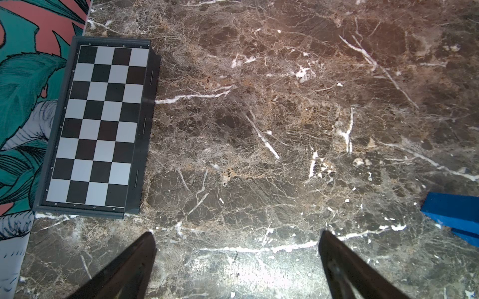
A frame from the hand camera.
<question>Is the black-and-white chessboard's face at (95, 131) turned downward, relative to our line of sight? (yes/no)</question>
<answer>no</answer>
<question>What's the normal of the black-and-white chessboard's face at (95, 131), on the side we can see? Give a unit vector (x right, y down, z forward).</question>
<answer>x=0.00, y=-0.14, z=-0.99</answer>
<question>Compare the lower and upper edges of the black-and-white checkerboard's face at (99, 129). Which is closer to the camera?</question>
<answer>the lower edge</answer>
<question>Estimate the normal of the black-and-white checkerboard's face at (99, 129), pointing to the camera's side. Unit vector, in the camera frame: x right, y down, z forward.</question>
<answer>x=0.00, y=-0.14, z=-0.99</answer>
